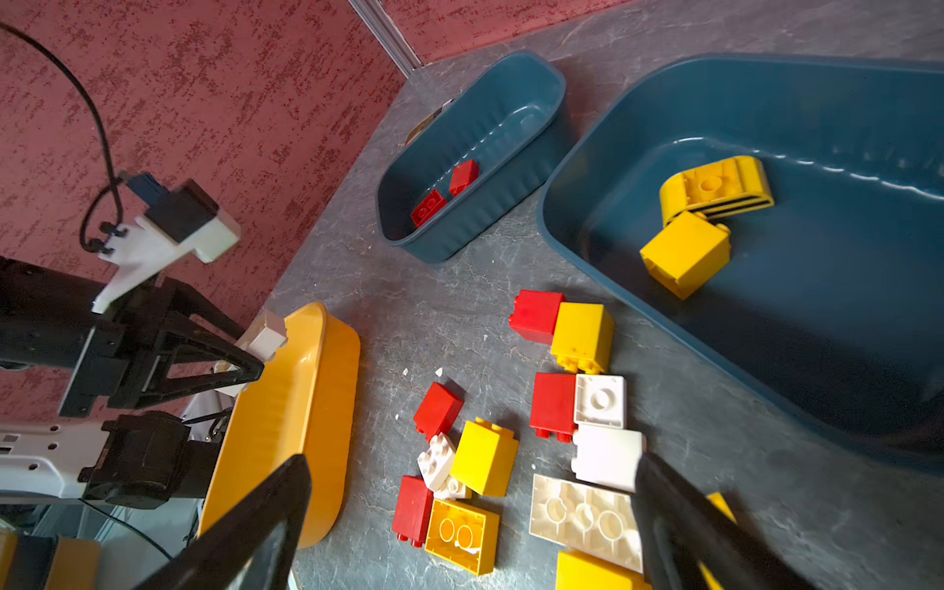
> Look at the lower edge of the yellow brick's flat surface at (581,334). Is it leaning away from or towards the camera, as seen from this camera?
Towards the camera.
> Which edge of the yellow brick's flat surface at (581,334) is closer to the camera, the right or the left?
The right edge.
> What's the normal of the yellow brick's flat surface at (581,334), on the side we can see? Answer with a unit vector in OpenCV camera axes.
[-0.57, -0.42, -0.71]
